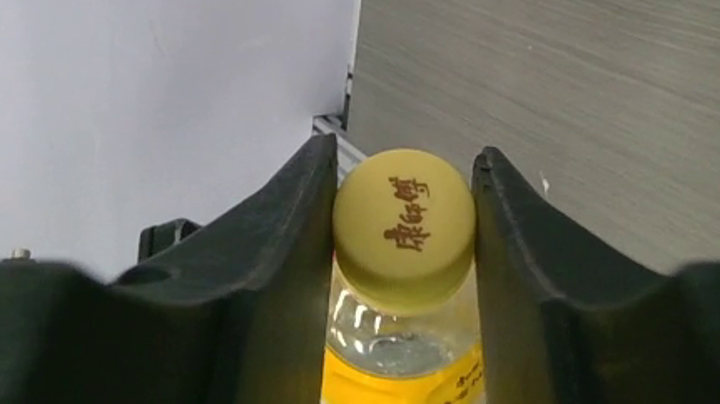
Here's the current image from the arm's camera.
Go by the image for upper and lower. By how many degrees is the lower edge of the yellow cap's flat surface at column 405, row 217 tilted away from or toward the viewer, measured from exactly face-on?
26 degrees toward the viewer.

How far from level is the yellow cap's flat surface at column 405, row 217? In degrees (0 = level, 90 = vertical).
68 degrees.

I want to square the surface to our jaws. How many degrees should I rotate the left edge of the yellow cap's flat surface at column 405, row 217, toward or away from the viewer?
Turn it 3 degrees away from the viewer.

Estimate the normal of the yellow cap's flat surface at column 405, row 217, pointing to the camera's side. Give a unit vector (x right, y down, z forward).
(-0.02, -0.46, -0.89)

